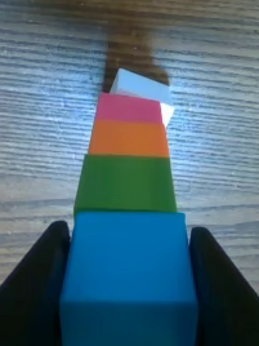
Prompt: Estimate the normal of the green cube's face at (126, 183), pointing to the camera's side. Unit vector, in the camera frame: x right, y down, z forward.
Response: [0.05, -0.86, -0.51]

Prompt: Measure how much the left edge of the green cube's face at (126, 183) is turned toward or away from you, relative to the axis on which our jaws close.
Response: Toward me by 2 degrees.

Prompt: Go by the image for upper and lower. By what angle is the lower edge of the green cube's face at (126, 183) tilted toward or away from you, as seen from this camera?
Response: Toward me by 58 degrees.

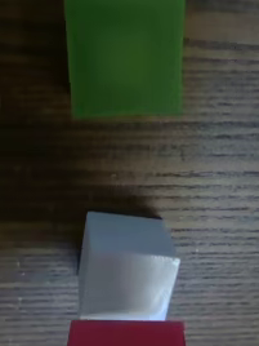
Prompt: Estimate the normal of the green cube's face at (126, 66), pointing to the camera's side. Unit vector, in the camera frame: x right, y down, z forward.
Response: [0.13, 0.33, -0.94]

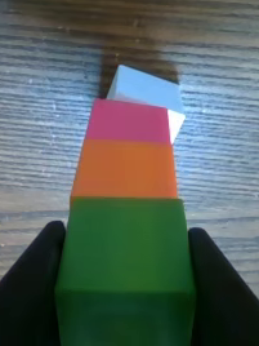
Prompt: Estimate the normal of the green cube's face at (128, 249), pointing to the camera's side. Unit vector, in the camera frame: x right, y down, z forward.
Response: [0.03, -0.71, -0.70]

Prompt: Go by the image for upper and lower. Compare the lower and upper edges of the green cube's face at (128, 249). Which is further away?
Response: The upper edge.

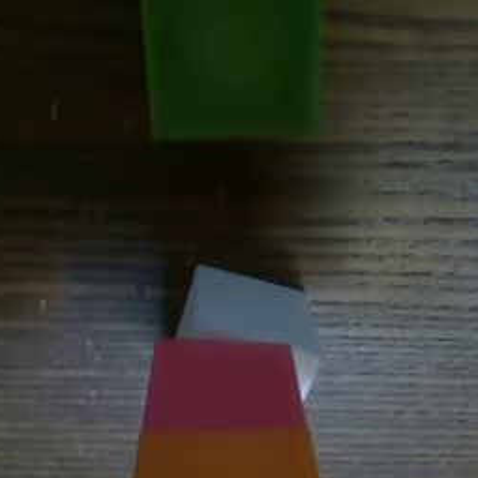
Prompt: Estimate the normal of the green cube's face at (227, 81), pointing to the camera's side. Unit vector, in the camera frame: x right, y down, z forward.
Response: [0.06, 0.40, -0.92]

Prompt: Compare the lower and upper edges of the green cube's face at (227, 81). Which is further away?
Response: The lower edge.

